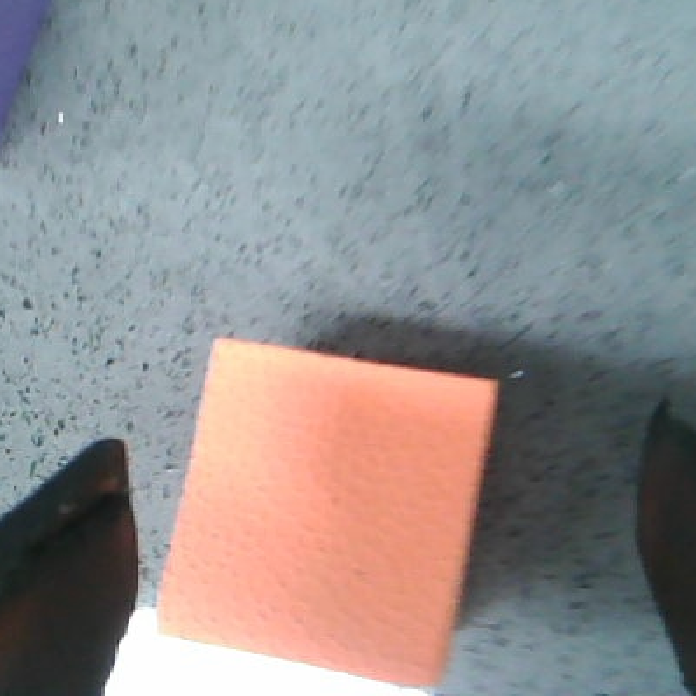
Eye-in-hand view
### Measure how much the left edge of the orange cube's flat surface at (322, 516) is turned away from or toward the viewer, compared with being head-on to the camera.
8 degrees away from the viewer

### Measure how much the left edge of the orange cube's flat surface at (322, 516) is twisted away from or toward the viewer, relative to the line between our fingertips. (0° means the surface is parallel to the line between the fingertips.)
4 degrees away from the viewer

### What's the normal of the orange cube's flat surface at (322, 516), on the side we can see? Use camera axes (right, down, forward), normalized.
[-0.12, -0.10, -0.99]

